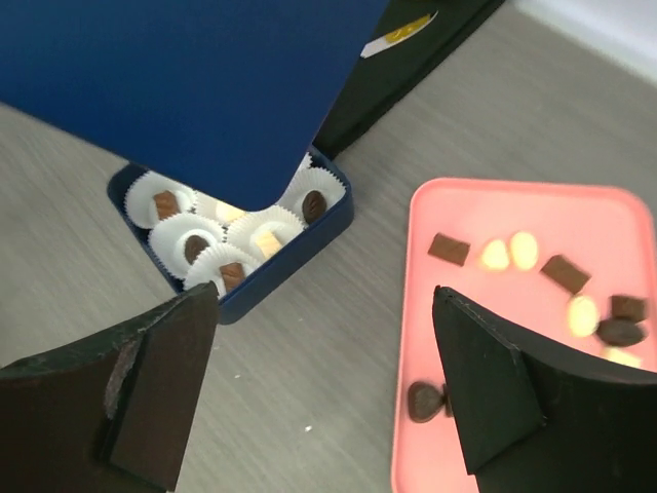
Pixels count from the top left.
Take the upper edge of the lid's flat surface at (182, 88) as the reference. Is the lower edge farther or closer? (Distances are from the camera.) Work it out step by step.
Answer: Normal (right, down, forward): [0.63, 0.47, -0.62]
Result: farther
